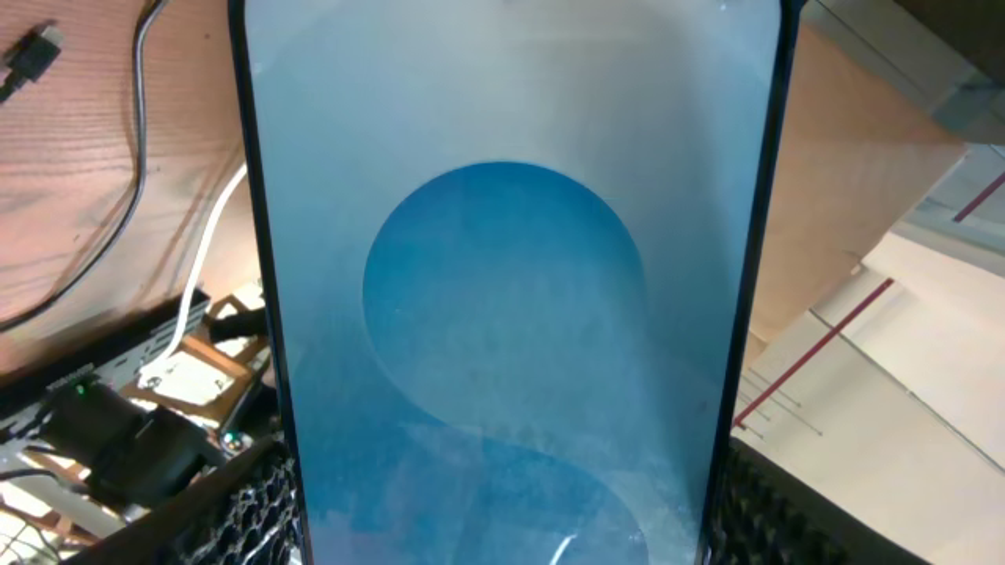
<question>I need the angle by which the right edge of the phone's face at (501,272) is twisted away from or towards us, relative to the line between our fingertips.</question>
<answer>towards us by 1°</answer>
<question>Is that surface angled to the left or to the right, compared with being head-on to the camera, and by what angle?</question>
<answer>to the left by 1°</answer>
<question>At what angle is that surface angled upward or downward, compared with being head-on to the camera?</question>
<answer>downward by 15°</answer>
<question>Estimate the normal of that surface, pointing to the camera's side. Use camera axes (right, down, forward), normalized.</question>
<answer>[-0.02, 0.28, -0.96]</answer>
